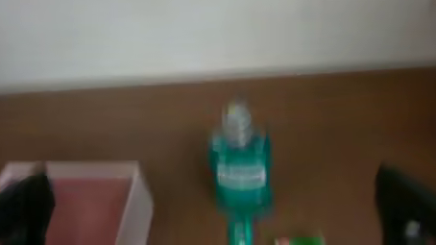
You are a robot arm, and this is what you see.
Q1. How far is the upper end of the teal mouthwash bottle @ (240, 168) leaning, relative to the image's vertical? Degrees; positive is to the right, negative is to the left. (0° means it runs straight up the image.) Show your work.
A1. Ends: upper (235, 101); lower (246, 244)
Result: -4

